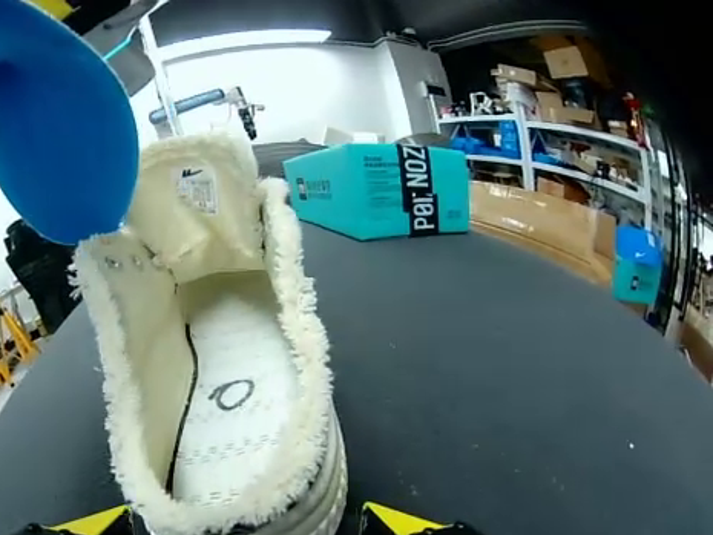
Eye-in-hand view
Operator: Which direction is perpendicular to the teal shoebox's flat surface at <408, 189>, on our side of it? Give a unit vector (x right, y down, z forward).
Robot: x=0.44, y=0.27, z=-0.86
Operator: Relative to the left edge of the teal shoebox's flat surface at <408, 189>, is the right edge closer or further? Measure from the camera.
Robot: further
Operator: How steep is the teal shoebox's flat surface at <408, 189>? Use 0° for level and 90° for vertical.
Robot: 88°
